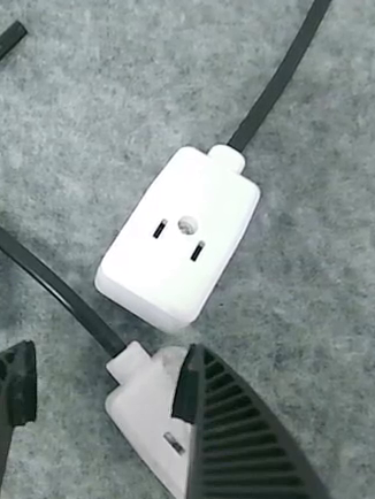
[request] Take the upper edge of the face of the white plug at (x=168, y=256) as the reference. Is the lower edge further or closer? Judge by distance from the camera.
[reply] Closer.
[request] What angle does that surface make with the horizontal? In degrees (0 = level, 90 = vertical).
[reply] 5°.
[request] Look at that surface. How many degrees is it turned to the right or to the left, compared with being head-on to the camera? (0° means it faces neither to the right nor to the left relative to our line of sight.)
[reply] Right by 13°.
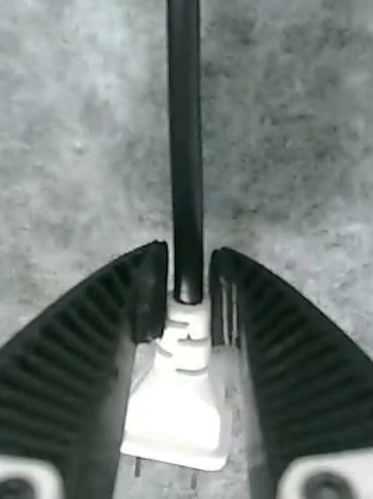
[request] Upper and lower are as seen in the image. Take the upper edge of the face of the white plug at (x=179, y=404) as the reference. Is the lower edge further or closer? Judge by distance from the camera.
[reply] Further.
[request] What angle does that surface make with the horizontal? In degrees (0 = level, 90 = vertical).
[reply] 12°.
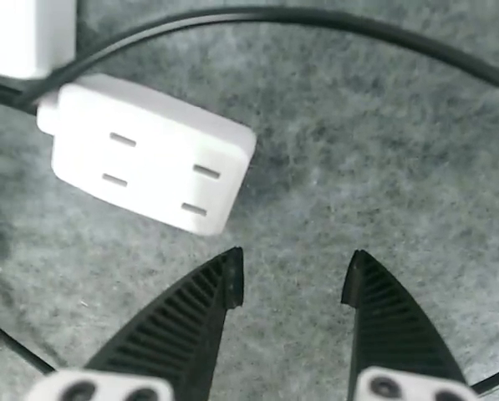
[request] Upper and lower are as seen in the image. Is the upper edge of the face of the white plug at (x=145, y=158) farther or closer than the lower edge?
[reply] Closer.
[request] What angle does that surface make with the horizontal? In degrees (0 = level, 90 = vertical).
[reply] 7°.
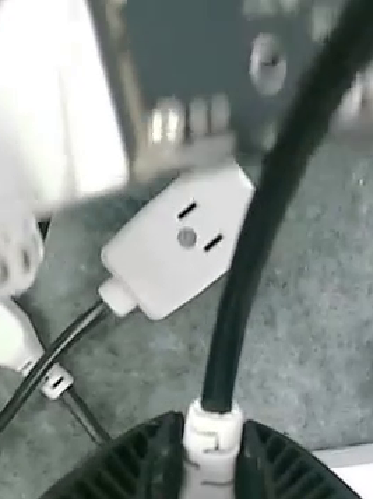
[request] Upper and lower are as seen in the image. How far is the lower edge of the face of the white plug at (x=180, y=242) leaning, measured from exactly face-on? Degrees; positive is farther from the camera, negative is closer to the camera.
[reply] -1
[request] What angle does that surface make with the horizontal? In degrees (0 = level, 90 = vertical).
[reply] 3°.
